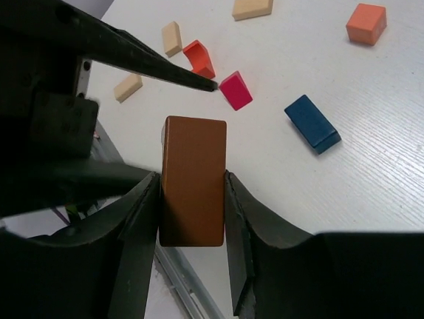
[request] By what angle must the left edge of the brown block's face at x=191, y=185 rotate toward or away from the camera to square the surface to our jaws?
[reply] turn it away from the camera by 12°
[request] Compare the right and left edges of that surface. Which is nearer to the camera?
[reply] left
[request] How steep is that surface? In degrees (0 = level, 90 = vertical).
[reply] 46°
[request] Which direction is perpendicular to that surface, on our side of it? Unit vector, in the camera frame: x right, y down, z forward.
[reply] x=0.23, y=-0.09, z=-0.97
